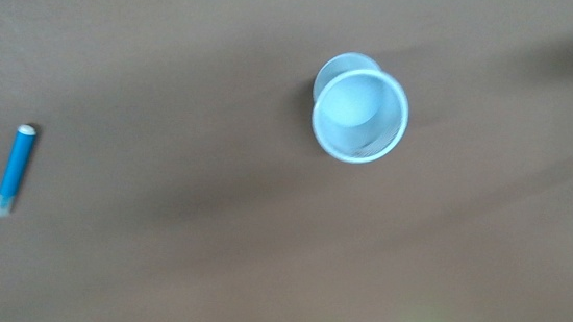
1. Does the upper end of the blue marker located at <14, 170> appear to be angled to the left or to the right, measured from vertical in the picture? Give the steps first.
Ends: upper <28, 125>; lower <1, 215>
Result: to the right
